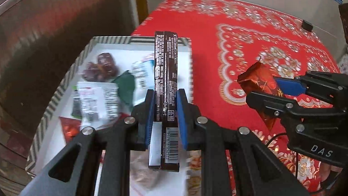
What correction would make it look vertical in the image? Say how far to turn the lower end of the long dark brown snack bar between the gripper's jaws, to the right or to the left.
Turn it 3 degrees left
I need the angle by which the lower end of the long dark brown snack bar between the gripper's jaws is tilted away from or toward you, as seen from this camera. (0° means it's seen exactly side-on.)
15 degrees toward
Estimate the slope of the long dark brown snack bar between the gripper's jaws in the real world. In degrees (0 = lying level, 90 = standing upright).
18 degrees
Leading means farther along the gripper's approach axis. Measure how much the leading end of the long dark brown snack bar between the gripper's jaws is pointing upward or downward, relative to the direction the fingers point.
44 degrees up
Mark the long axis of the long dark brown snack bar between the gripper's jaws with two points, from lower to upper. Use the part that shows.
[170, 172] and [163, 31]
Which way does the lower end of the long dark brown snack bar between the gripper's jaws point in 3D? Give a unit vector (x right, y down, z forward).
[0.07, 0.97, -0.23]
